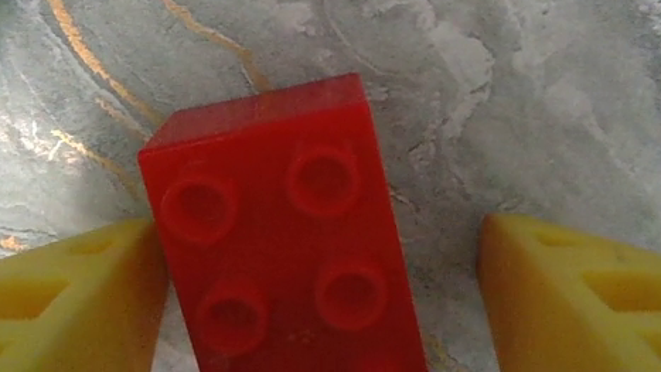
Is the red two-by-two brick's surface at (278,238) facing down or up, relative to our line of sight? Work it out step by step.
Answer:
Normal (right, down, forward): x=0.03, y=0.38, z=-0.93
Result: Down
